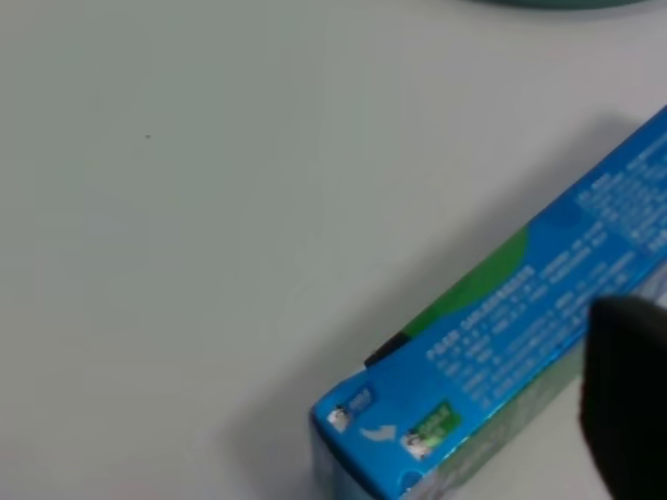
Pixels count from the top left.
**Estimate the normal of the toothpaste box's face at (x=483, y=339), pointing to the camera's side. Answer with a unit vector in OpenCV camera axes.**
x=0.04, y=-0.49, z=-0.87

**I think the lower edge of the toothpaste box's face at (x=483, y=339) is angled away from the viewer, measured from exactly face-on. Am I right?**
No

